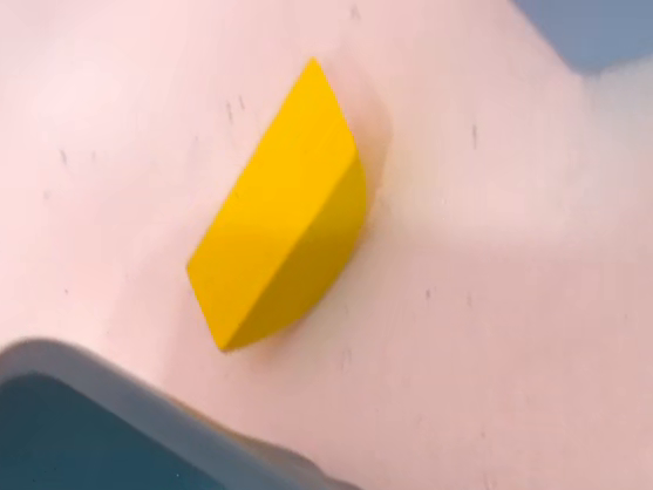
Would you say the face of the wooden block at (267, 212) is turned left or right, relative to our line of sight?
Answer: Left.
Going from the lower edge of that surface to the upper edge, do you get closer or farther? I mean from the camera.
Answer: Farther.
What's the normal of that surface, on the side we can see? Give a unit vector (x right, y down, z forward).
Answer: [-0.69, -0.23, -0.69]
